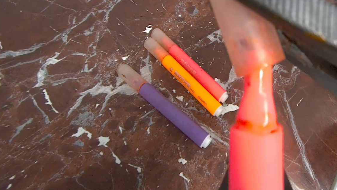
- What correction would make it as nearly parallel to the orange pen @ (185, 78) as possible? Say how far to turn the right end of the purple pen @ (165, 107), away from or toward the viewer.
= Turn it 1° toward the viewer
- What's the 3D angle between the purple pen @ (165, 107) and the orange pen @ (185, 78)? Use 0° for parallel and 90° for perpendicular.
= 5°
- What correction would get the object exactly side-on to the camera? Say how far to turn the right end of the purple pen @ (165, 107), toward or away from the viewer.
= Turn it 20° away from the viewer
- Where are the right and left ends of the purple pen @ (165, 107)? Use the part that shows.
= (208, 144) and (118, 66)
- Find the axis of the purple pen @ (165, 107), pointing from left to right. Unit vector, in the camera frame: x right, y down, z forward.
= (0.71, 0.61, -0.35)
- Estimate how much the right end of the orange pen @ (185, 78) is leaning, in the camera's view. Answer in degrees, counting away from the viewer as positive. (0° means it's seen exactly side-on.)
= -23
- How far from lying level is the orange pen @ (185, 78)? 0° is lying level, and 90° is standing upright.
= 0°
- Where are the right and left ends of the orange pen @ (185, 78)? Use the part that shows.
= (221, 114) and (146, 39)
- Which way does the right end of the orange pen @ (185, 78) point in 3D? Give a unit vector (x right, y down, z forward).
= (0.64, 0.67, -0.37)
